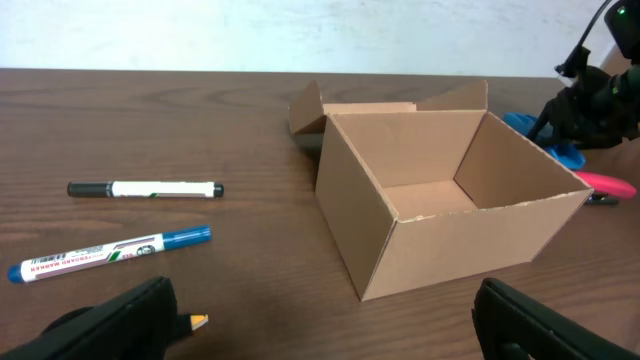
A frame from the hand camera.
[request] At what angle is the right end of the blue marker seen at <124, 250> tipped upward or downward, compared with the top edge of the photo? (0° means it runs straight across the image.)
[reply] Upward by 12°
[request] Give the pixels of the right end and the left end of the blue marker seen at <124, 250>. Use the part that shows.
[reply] <210, 231> and <8, 275>
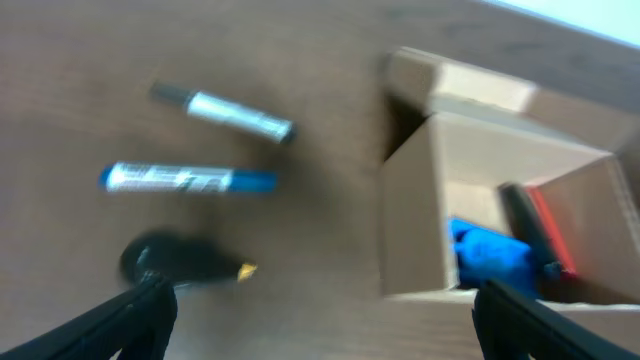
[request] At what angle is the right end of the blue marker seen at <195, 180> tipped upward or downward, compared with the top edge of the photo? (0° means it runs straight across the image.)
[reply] Downward by 3°
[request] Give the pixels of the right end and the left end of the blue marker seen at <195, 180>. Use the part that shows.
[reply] <276, 184> and <99, 175>
